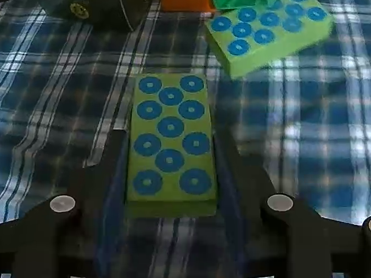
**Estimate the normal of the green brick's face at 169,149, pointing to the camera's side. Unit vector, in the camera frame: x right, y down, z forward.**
[0.05, -0.53, -0.85]

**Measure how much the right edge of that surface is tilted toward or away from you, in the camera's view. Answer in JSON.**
{"direction": "away", "degrees": 1}

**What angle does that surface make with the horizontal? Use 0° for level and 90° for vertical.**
12°

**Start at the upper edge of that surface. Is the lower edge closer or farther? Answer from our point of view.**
closer

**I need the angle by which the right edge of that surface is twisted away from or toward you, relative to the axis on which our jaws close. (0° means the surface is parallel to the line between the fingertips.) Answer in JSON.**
{"direction": "away", "degrees": 1}

